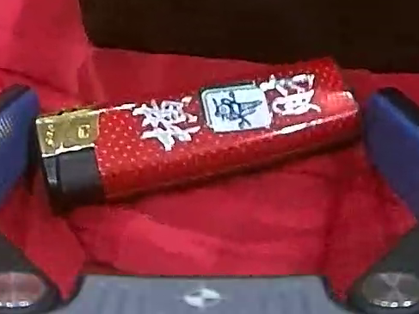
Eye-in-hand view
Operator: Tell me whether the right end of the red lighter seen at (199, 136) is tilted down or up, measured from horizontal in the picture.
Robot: Up.
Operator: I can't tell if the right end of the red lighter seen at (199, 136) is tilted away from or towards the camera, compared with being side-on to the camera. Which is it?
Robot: Away from the camera.
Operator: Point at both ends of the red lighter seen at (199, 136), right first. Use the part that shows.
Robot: (354, 96) and (42, 168)
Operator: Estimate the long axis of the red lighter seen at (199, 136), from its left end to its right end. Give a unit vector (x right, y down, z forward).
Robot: [0.96, -0.23, 0.16]
